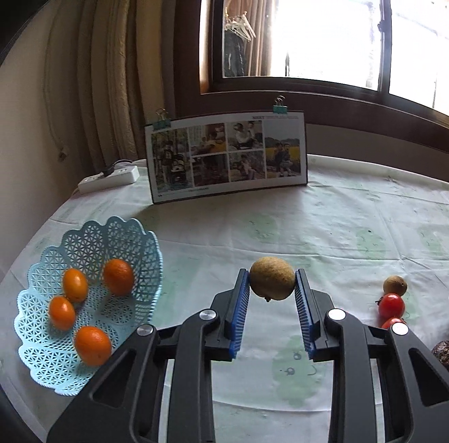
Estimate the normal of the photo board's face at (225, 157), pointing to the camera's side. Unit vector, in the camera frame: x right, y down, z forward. [0.05, 0.31, -0.95]
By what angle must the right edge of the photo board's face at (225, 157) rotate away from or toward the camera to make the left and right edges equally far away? turn it toward the camera by 3°
